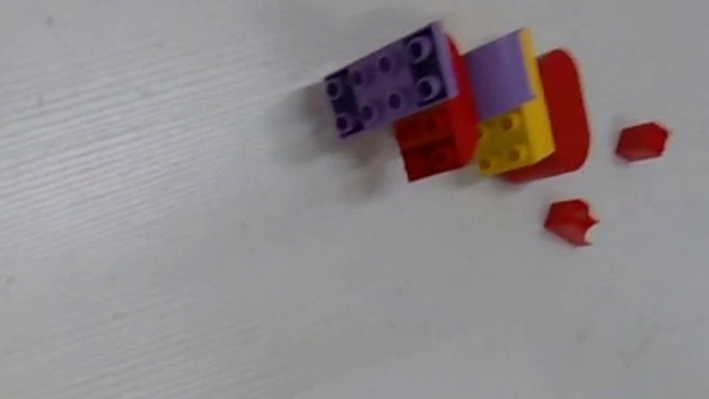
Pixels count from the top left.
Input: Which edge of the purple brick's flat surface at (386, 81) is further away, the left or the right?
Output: Left
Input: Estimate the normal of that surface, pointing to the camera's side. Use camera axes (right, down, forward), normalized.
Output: (-0.60, 0.31, -0.74)
